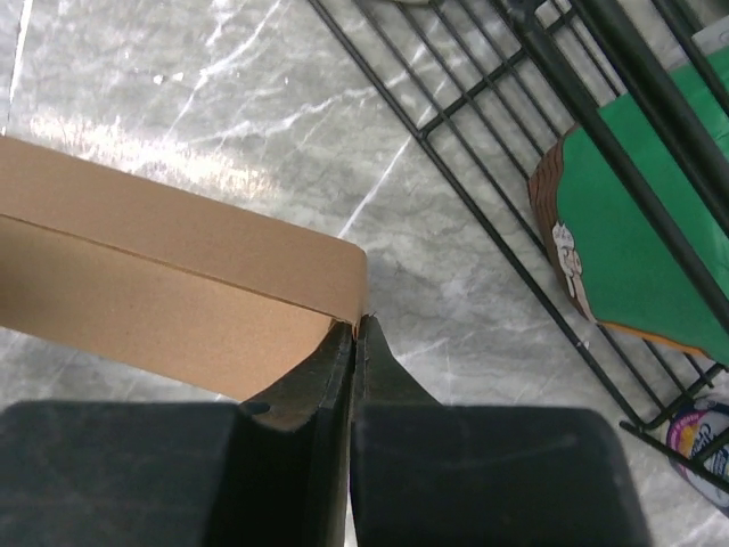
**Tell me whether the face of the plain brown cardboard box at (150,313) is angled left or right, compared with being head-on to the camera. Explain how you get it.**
Normal (right, down, forward): [-0.08, 0.29, -0.95]
Result: Left.

